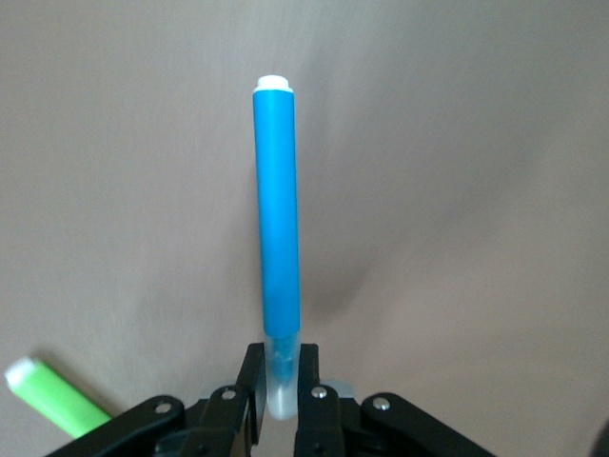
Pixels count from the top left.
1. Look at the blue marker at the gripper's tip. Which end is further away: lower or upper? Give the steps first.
Ends: upper column 274, row 75; lower column 283, row 419
Axis, lower to upper (right, down, forward): x=-0.01, y=-0.97, z=-0.25
Result: the lower end
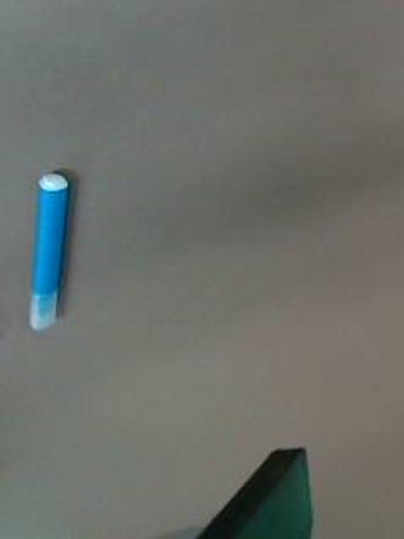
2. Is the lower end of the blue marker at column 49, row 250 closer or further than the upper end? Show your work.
Ends: lower column 41, row 328; upper column 56, row 174
Axis, upper to lower (right, down, forward): x=-0.15, y=0.72, z=0.68
Result: further
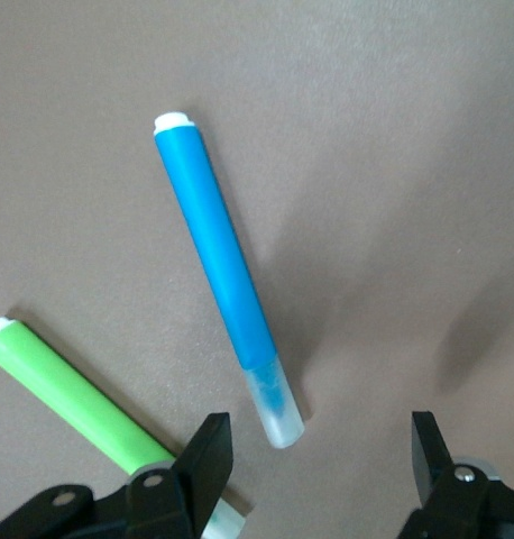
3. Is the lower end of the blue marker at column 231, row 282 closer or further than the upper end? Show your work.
Ends: lower column 290, row 445; upper column 170, row 112
Axis, upper to lower (right, down, forward): x=0.32, y=0.94, z=0.13
Result: further
